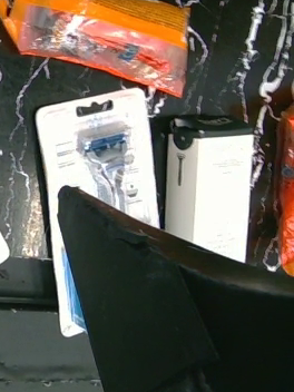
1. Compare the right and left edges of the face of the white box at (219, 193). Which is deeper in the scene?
Right.
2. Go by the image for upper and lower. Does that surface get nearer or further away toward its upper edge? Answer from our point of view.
Nearer.
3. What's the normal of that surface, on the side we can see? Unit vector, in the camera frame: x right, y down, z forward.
(0.62, 0.24, -0.74)
